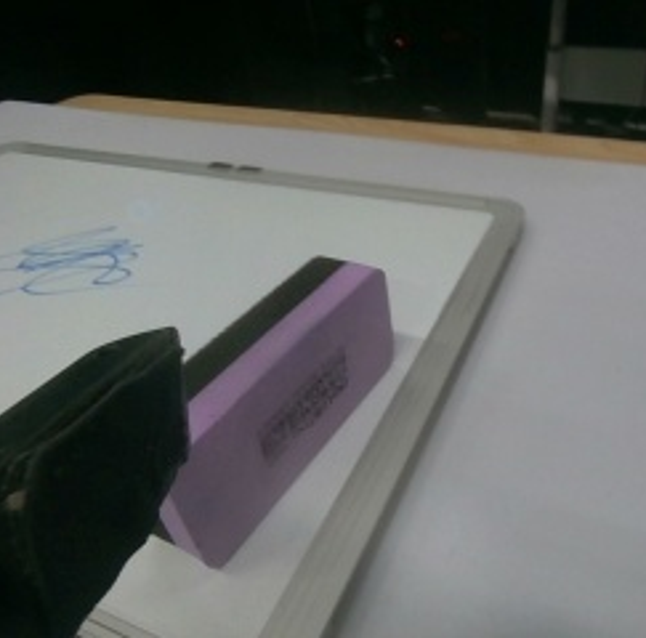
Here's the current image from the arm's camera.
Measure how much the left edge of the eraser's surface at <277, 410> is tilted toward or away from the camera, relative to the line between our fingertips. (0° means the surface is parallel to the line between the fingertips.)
60 degrees toward

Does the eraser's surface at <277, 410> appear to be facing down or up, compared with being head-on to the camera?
down

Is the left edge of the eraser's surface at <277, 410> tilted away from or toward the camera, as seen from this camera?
toward

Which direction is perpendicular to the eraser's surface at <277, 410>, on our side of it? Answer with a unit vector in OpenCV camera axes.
(0.80, 0.24, -0.55)

